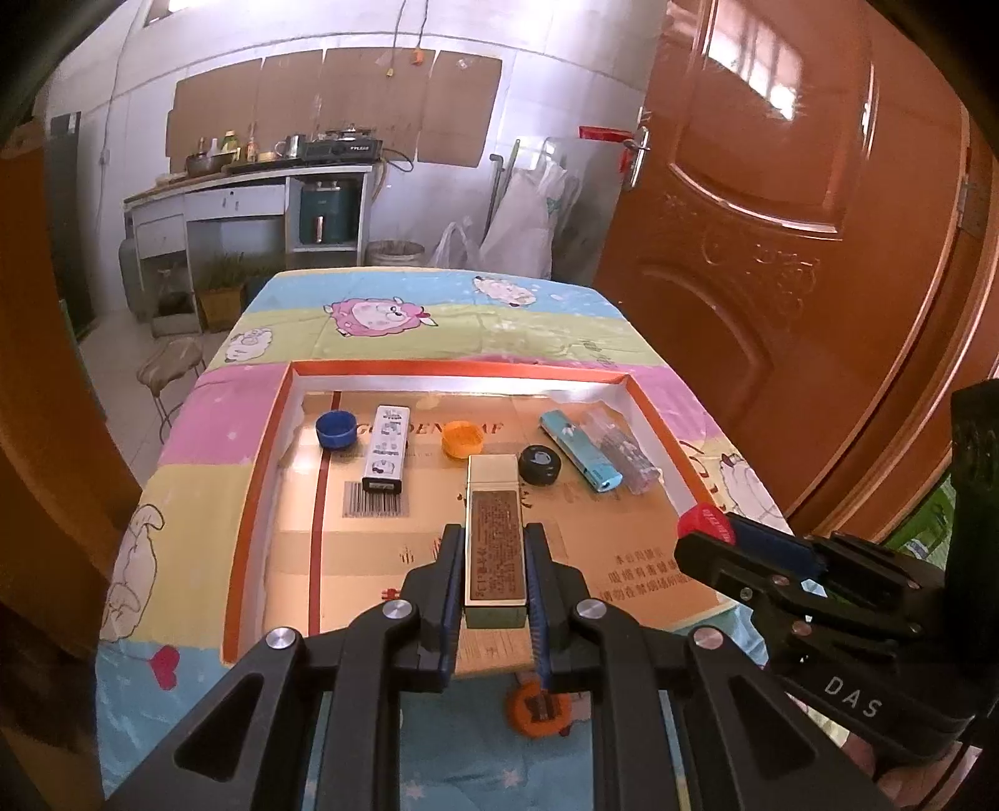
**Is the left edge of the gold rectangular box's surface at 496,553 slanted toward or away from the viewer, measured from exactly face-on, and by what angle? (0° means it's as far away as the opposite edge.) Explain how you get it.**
Normal (right, down, forward): [0.02, -0.78, -0.63]
Result: 1° toward the viewer.

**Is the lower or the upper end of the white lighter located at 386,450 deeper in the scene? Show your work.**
Ends: upper 395,404; lower 379,495
Axis, lower to upper (right, down, forward): [-0.09, -0.59, 0.80]
Result: The upper end.

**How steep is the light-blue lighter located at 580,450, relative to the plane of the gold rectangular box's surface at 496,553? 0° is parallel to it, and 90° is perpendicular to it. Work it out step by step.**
Ends: lower 614,489; upper 545,412
Axis, upper to lower (right, down, forward): [0.47, 0.58, -0.66]
Other normal: [0.02, -0.78, -0.63]
Result: 1°.

